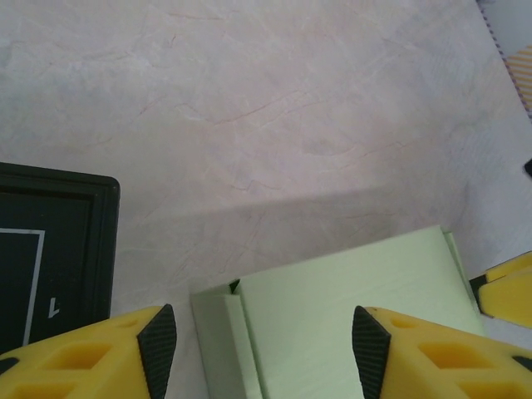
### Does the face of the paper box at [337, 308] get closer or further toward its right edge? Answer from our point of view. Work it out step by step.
Normal (right, down, forward): [0.51, -0.30, -0.80]
Result: further

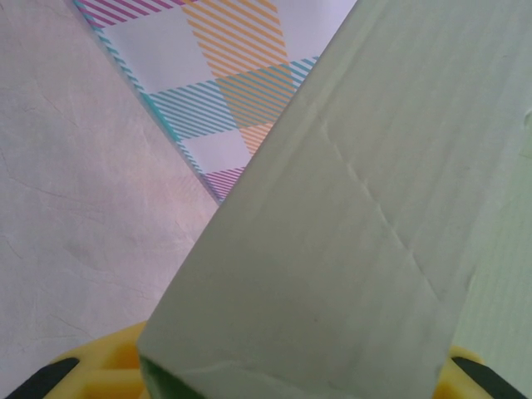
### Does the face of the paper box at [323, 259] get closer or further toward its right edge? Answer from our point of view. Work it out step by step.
Normal (right, down, forward): [0.07, -0.25, -0.96]
Result: further

